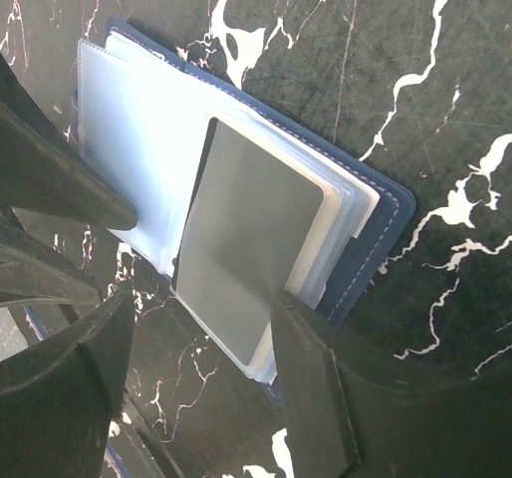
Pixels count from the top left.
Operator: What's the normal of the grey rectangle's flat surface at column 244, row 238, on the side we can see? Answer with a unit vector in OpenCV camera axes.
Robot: (-0.68, 0.24, -0.69)
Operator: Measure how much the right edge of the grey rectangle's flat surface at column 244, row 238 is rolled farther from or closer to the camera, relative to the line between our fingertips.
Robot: closer by 49 deg
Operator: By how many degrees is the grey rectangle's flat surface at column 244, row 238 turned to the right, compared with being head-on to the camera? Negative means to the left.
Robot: -46
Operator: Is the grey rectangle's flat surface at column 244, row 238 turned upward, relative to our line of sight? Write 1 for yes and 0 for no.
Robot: 0
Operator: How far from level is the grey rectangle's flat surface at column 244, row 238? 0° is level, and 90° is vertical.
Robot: 2 deg
